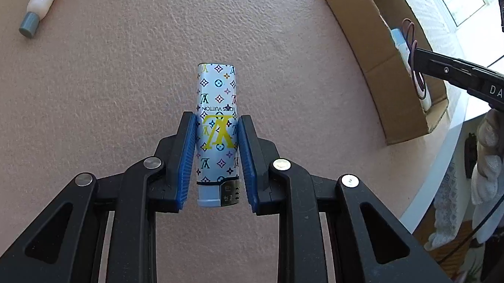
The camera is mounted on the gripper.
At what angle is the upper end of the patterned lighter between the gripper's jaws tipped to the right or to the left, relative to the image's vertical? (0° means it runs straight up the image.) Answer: 1 degree to the left
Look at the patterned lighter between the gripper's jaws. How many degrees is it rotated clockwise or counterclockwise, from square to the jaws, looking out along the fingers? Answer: 1 degree counterclockwise
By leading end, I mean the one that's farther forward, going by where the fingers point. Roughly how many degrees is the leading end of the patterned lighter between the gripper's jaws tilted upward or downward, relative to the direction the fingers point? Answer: 50 degrees upward
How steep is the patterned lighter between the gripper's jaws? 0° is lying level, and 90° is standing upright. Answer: 2 degrees
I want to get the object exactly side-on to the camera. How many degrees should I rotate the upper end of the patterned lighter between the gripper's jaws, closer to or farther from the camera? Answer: Turn it 6 degrees closer to the camera
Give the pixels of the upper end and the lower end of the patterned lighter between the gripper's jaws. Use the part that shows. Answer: (216, 63) and (219, 206)
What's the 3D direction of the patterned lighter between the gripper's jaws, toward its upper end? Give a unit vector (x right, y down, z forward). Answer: [-0.06, -1.00, 0.07]
